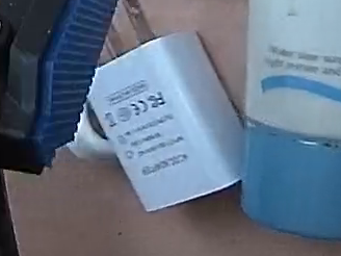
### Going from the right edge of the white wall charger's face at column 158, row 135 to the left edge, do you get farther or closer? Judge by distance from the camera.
farther

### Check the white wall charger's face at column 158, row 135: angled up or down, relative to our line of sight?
down

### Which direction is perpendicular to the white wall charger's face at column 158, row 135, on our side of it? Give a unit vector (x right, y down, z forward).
[-0.54, 0.26, -0.80]

